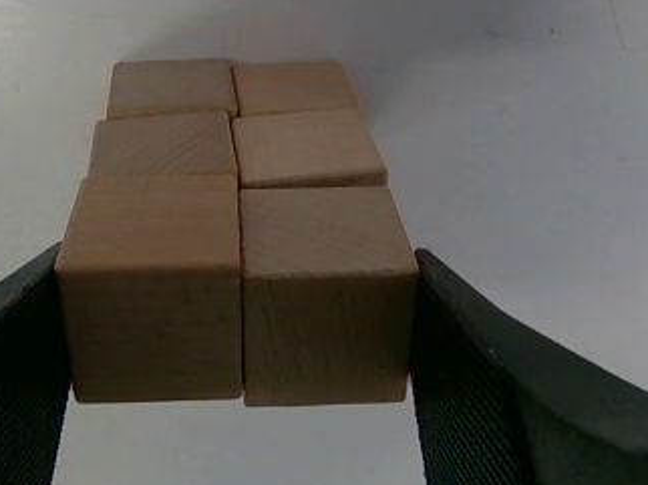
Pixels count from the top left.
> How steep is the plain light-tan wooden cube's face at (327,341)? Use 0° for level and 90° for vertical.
6°
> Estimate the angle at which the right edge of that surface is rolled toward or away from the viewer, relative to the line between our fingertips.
3° away
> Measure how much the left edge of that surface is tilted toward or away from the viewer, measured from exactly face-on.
7° toward
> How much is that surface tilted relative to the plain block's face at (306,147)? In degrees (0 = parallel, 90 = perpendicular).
84°
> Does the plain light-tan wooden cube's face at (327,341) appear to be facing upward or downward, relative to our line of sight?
down
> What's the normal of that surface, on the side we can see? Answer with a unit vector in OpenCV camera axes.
x=0.10, y=0.52, z=-0.85
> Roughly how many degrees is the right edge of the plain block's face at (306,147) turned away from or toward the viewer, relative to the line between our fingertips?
1° toward
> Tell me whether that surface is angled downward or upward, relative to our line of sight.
up
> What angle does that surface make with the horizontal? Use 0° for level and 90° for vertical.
87°
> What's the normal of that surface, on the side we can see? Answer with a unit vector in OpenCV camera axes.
x=0.02, y=-0.79, z=-0.61
